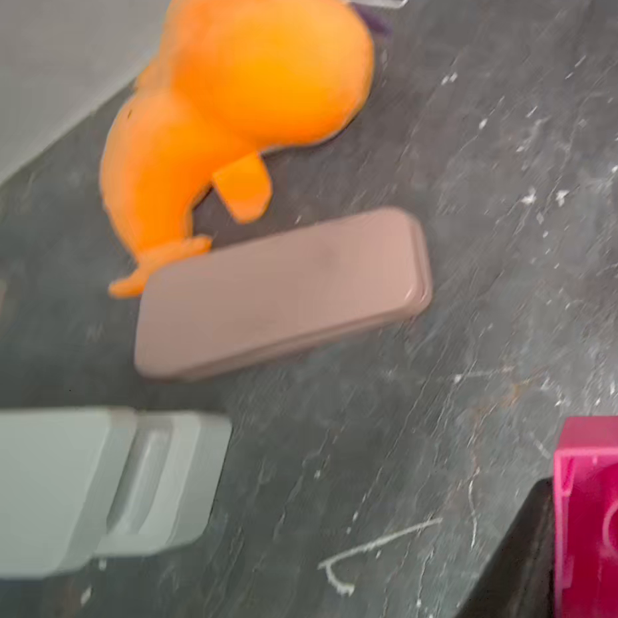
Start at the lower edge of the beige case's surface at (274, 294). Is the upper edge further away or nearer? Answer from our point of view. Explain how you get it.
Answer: Normal (right, down, forward): [-0.52, -0.25, -0.82]
Result: further away
